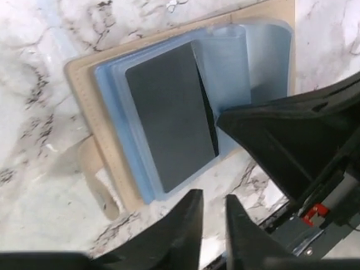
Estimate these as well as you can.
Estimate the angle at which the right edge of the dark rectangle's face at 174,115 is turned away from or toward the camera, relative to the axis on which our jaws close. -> away by 36 degrees
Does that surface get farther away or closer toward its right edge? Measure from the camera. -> farther away
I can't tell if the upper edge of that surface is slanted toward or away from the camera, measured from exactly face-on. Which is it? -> toward
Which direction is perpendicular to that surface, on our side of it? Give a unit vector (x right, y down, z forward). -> x=0.49, y=0.32, z=-0.81
